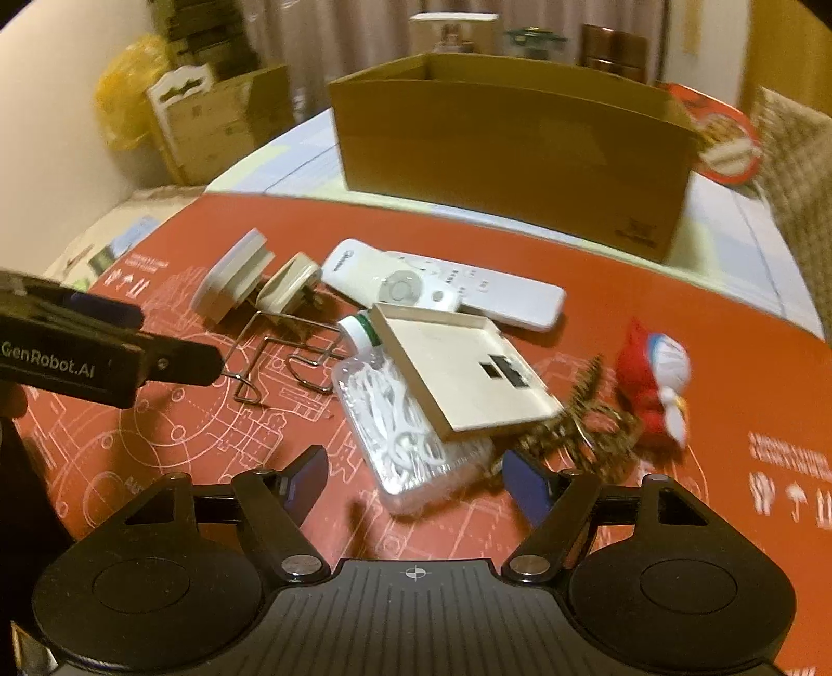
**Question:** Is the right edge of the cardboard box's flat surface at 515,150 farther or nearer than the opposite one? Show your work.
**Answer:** Normal (right, down, forward): [-0.45, 0.71, -0.55]
Result: Nearer.

